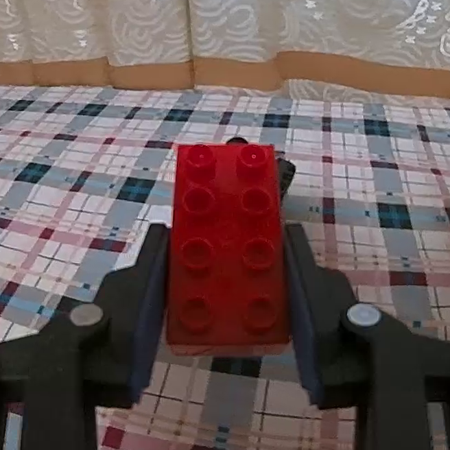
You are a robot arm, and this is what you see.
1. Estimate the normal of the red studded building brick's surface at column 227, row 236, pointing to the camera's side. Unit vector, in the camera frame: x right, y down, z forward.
[0.01, -0.46, -0.89]
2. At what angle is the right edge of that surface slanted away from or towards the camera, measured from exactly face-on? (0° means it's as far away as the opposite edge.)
Away by 1°.
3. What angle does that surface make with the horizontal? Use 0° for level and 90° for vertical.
20°.
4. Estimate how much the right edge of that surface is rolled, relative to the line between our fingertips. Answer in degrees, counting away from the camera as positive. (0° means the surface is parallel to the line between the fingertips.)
0
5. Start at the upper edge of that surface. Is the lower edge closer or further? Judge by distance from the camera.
Closer.
